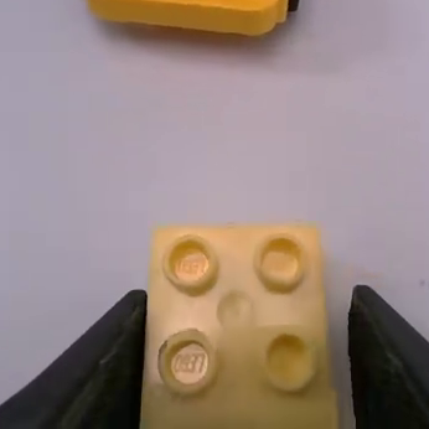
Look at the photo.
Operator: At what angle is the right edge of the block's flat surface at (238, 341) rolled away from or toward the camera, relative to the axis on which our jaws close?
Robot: 2° away
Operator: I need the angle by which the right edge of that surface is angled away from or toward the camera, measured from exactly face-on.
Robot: 0°
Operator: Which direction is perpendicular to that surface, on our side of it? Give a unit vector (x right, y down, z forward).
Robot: x=-0.04, y=-0.27, z=-0.96
